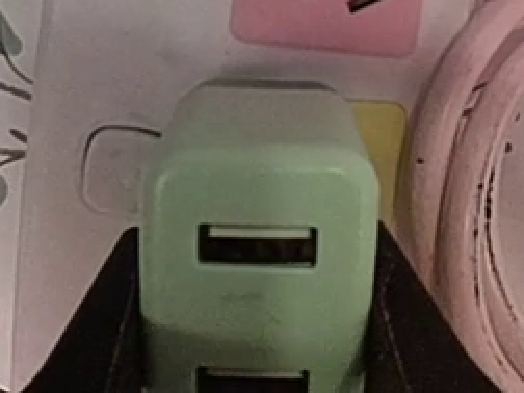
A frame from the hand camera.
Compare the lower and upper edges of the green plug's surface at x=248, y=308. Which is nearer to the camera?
Upper
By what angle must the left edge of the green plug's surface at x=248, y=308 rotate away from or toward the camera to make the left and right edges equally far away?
0°
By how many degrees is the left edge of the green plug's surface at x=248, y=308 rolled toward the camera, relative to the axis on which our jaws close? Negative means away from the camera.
0
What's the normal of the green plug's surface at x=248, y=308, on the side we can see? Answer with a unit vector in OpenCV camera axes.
x=0.01, y=0.32, z=-0.95
